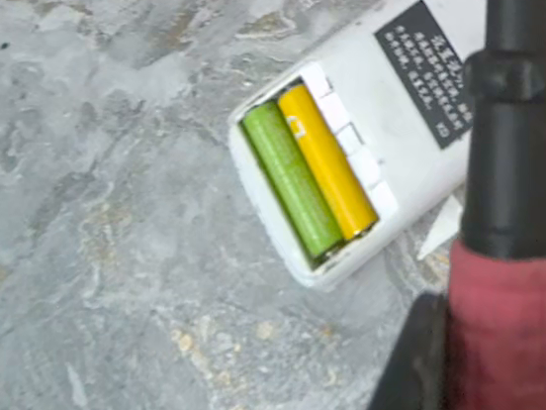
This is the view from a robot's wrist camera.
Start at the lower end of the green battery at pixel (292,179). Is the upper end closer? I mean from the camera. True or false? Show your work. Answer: Ends: upper (255,107); lower (329,254)
Axis, lower to upper (right, down, forward): [-0.48, -0.86, 0.18]
Result: False
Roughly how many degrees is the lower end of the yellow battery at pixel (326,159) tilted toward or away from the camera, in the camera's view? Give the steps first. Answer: Ends: lower (363,233); upper (290,87)
Axis, upper to lower (right, down, forward): [0.47, 0.86, -0.17]
Result: 11° toward
